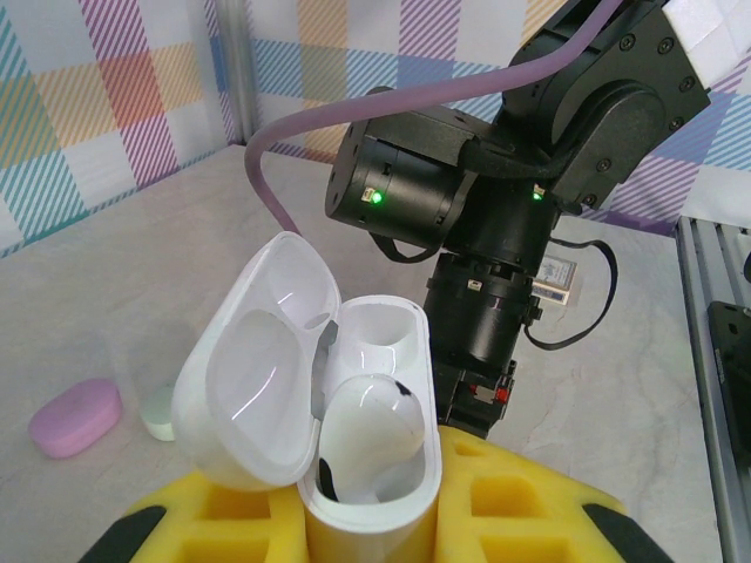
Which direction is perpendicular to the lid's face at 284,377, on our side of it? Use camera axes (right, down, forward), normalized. (0.76, -0.55, -0.34)
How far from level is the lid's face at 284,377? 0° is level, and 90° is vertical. 48 deg
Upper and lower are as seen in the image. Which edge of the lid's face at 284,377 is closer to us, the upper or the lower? Lower
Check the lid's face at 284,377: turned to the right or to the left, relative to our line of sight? Right
